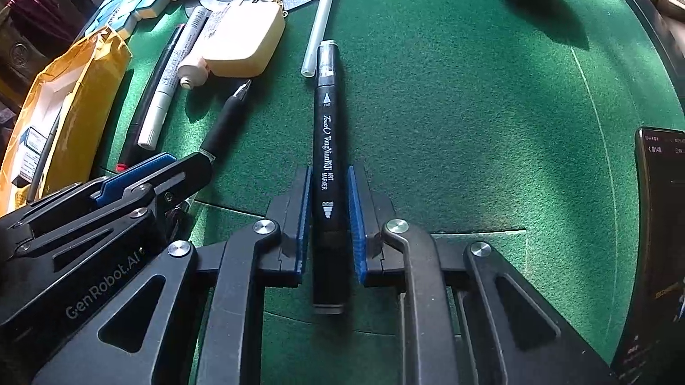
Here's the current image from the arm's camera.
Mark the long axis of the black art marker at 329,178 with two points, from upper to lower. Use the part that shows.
327,41 and 332,314
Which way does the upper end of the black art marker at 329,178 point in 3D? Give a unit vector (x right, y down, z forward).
(-0.04, -0.95, 0.32)
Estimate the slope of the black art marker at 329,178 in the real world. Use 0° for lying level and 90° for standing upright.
4 degrees
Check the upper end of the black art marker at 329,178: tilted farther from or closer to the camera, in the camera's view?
farther
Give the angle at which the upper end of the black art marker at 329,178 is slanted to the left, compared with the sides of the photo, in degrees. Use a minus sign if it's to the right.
1
